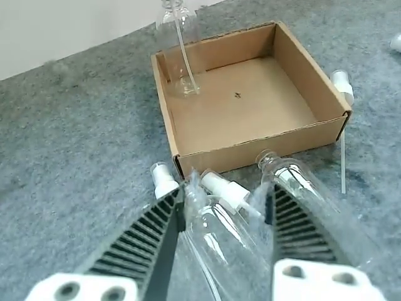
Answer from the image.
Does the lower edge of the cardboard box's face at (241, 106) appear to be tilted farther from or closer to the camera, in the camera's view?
closer
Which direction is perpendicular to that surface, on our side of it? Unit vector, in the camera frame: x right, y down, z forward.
[-0.13, -0.58, -0.80]
